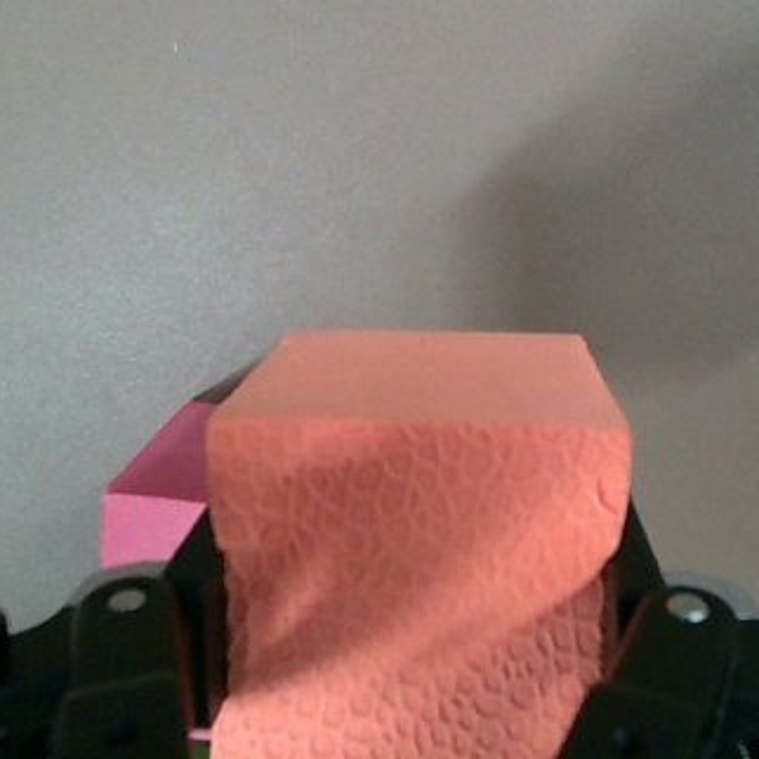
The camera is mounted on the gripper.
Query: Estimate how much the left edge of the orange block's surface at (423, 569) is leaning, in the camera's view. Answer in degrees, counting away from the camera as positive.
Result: 3
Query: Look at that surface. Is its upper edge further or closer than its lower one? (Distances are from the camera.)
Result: Closer.
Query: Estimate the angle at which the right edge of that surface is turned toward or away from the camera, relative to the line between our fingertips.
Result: Away by 1°.
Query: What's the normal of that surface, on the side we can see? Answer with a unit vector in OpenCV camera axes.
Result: [-0.09, 0.26, -0.96]
